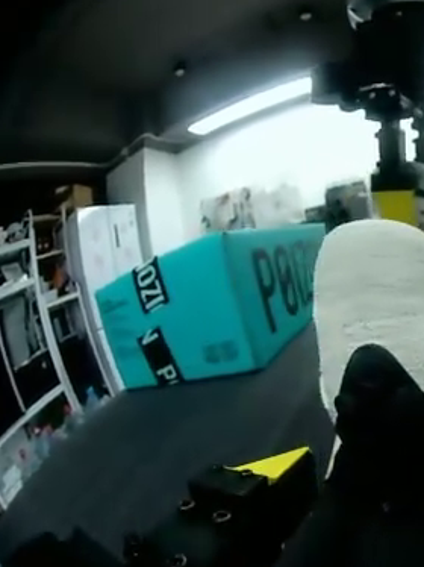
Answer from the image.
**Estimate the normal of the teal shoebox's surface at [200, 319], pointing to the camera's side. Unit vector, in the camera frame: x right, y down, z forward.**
x=-0.55, y=0.20, z=-0.81

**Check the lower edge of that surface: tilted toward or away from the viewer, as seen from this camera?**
away

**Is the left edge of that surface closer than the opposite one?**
no

